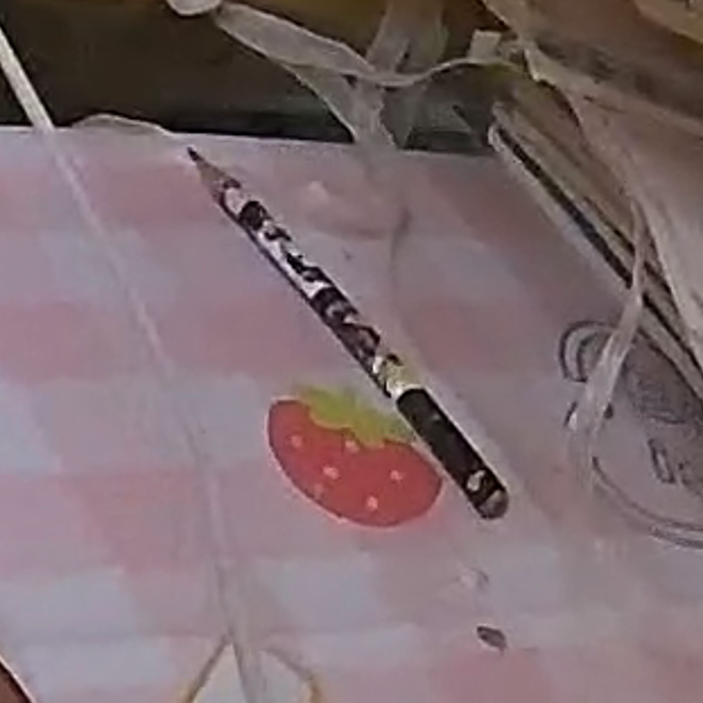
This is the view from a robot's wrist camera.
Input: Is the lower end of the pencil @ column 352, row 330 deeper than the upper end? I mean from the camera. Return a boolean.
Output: false
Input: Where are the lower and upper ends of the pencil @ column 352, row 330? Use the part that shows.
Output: column 502, row 515 and column 192, row 155
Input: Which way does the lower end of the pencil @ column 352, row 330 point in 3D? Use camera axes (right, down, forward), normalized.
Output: [0.53, 0.59, -0.61]
